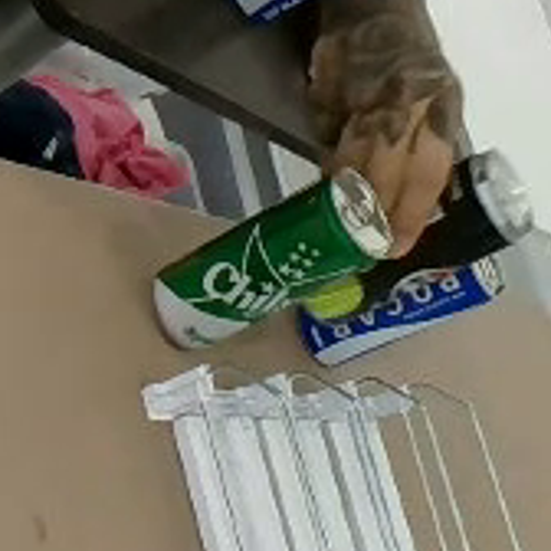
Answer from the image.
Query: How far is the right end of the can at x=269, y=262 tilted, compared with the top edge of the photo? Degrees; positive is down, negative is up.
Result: -27
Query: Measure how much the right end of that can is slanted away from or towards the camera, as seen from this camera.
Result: towards by 29 deg
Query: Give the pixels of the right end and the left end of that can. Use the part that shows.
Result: x=379, y=206 and x=158, y=320
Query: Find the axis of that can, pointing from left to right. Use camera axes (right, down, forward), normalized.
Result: [0.79, -0.40, -0.47]
